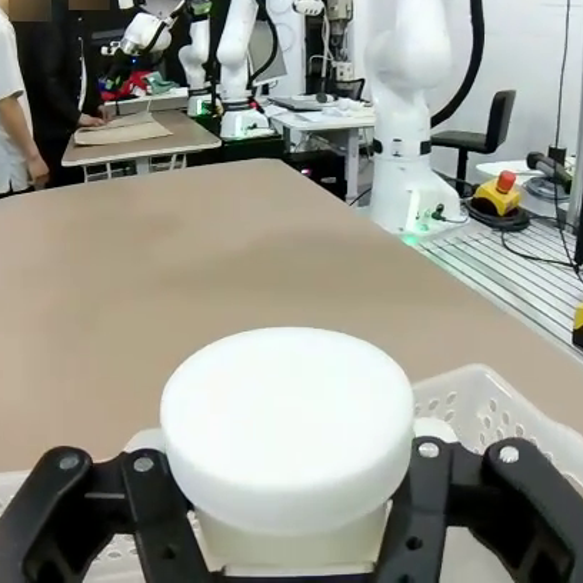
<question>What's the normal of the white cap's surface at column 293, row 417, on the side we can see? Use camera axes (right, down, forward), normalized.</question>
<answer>(-0.08, -0.87, -0.49)</answer>
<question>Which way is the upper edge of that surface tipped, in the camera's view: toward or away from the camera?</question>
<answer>Away</answer>
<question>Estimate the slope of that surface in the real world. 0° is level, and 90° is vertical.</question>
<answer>5 degrees</answer>
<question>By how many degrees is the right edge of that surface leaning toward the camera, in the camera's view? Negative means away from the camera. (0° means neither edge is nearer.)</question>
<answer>7</answer>
